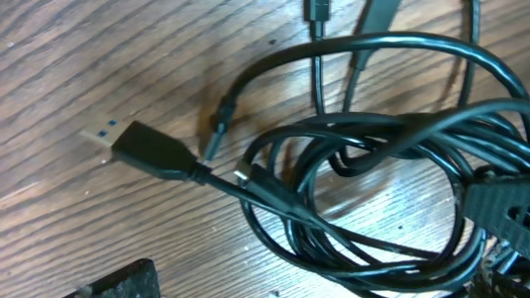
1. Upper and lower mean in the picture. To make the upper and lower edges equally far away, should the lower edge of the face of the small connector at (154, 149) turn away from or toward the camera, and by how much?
turn it 22° away from the camera
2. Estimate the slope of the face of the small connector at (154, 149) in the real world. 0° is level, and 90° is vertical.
41°
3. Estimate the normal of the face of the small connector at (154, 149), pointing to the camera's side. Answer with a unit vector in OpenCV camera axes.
x=0.05, y=-0.37, z=-0.93
